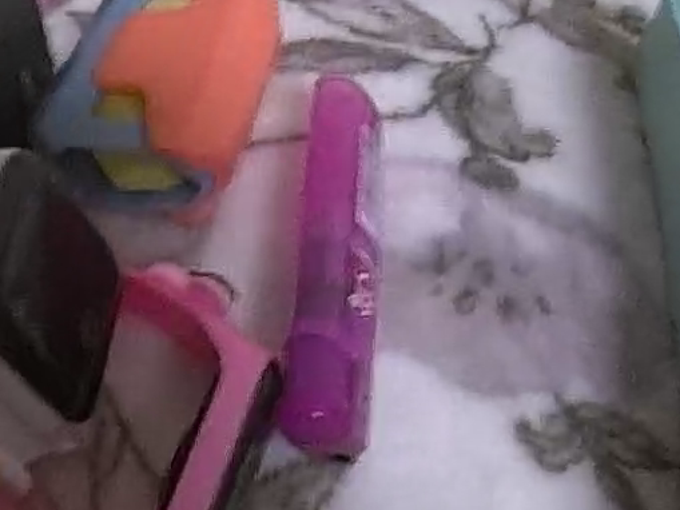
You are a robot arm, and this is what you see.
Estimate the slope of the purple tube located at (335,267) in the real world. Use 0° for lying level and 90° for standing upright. 1°.
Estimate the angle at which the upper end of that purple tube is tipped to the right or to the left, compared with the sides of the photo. Right by 4°.
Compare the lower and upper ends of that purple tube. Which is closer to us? Lower.
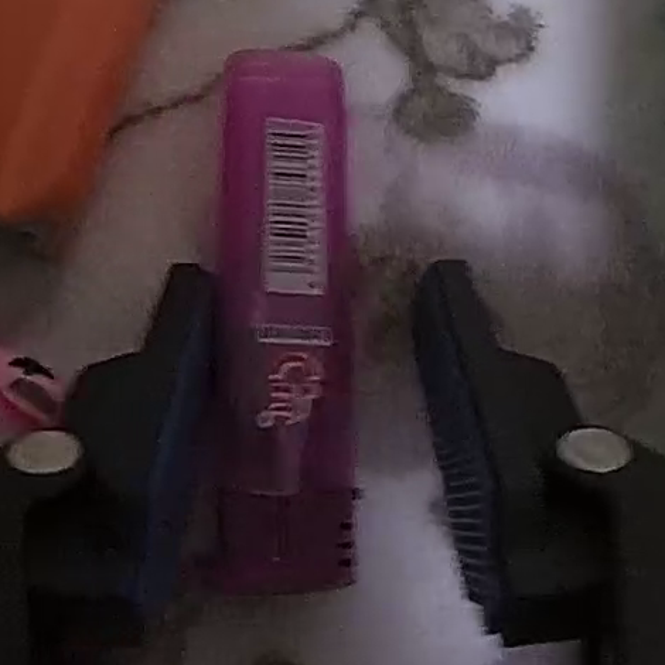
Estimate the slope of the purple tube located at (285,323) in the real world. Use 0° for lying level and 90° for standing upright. 2°.
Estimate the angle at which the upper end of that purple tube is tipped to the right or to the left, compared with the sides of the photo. 0°.
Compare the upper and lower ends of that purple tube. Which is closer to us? Lower.
